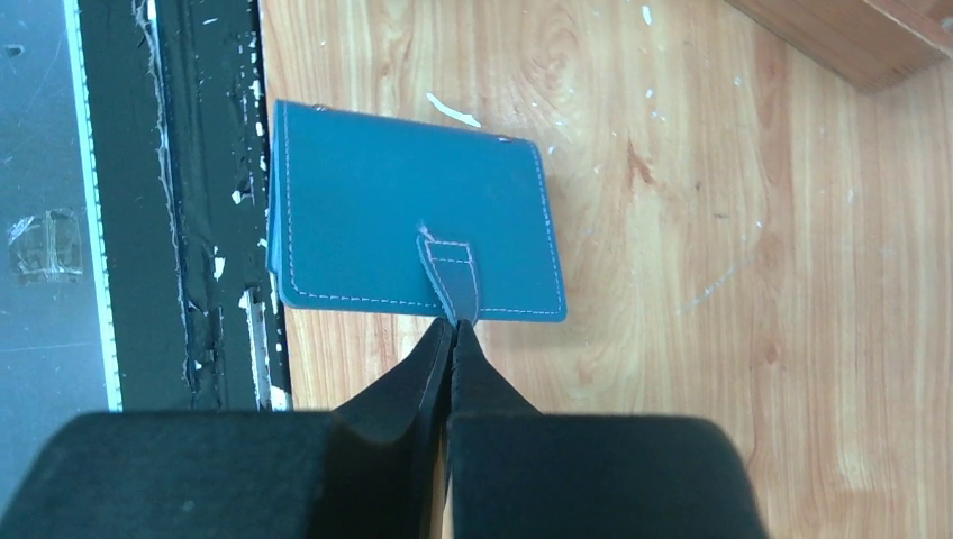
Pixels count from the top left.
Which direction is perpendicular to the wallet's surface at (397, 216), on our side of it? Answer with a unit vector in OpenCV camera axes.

(0.44, -0.43, -0.79)

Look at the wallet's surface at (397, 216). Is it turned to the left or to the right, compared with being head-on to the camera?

to the right

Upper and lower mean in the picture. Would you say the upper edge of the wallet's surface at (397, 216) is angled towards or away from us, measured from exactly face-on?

away from us

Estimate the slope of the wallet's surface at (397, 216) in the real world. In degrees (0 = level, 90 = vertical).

48 degrees

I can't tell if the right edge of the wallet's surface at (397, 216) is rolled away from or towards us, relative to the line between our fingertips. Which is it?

away from us

